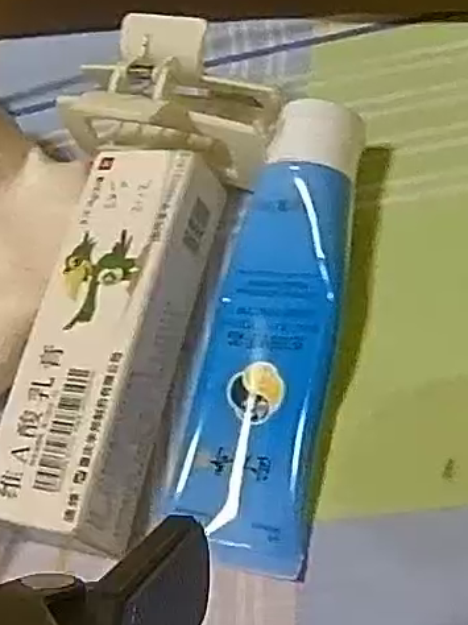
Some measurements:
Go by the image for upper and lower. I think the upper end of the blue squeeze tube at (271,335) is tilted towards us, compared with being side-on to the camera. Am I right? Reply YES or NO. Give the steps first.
Ends: upper (319,100); lower (227,572)
Axis, lower to upper (right, down, forward): x=0.20, y=-0.97, z=0.16
Result: NO
